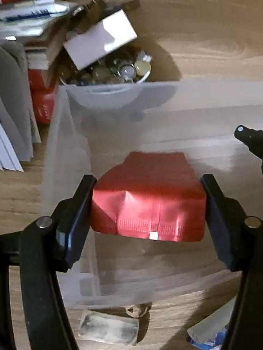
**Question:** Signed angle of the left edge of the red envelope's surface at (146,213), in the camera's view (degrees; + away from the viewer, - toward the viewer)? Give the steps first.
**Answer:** Normal (right, down, forward): (-0.14, 0.00, -0.99)
Result: 4

